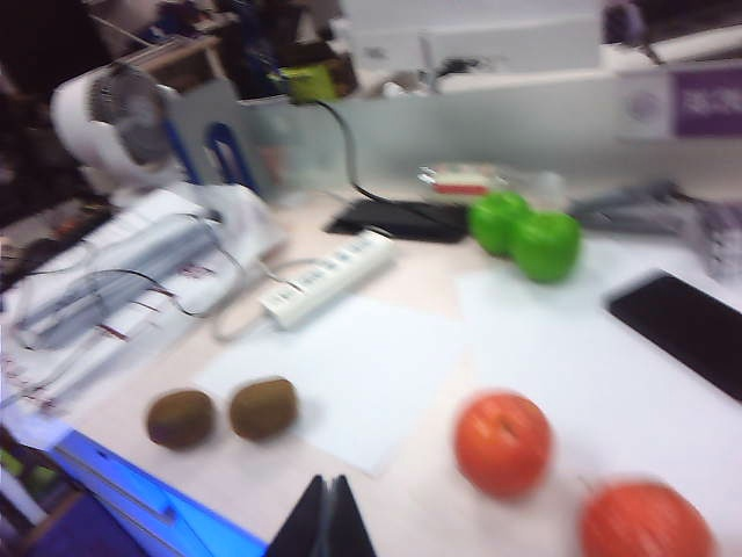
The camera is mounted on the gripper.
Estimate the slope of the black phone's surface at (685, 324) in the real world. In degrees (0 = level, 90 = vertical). 1 degree
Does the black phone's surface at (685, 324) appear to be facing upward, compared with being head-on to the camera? yep
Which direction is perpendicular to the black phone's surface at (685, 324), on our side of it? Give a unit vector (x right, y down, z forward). x=-0.29, y=-0.79, z=-0.54
